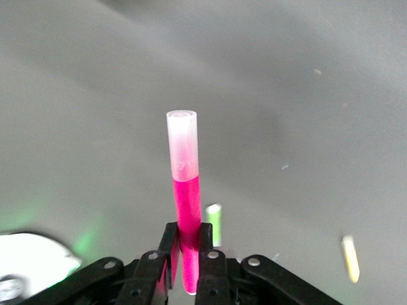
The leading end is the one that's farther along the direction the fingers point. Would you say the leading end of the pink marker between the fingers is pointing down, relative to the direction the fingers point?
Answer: yep
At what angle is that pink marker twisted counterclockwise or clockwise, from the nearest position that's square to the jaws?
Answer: 0°
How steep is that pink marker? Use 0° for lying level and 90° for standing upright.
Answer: 17°
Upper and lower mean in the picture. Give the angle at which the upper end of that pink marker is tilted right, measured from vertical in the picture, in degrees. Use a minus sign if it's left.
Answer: -3
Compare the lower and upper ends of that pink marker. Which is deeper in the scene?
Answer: lower
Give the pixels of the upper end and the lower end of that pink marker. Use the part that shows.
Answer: (182, 110) and (191, 294)
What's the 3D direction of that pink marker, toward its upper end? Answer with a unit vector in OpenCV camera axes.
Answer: [-0.02, -0.94, -0.34]
